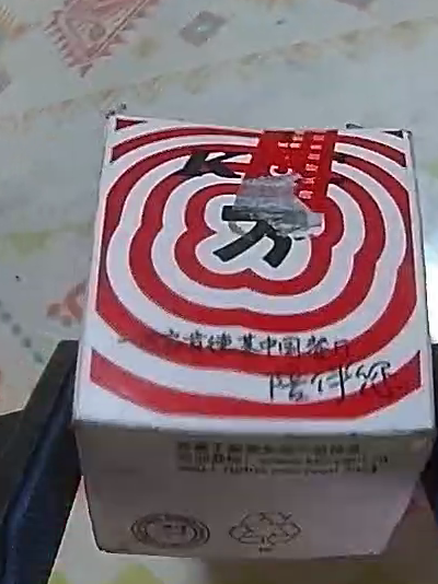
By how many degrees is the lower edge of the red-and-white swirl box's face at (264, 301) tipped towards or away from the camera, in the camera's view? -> Towards the camera by 20 deg
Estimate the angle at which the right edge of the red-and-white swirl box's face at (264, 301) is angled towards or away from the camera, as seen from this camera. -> Away from the camera by 6 deg
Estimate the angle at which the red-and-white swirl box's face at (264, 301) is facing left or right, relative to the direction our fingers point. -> Right by 6 deg
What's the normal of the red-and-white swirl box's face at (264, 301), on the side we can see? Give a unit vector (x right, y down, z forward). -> x=0.04, y=-0.35, z=-0.93
